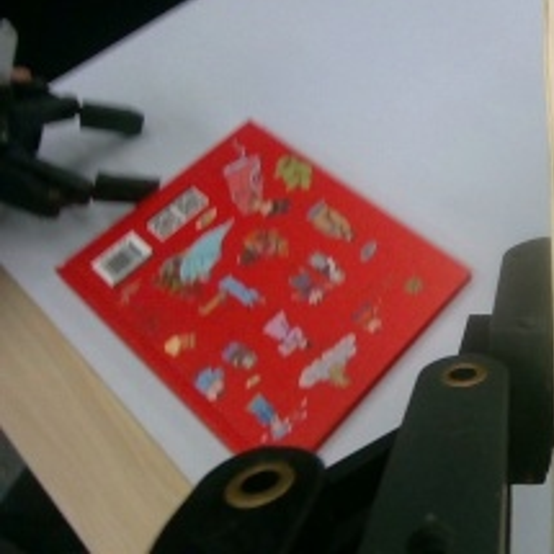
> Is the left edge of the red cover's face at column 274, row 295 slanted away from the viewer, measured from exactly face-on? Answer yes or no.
yes
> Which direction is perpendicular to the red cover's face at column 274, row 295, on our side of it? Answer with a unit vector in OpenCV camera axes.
(-0.43, -0.44, -0.79)
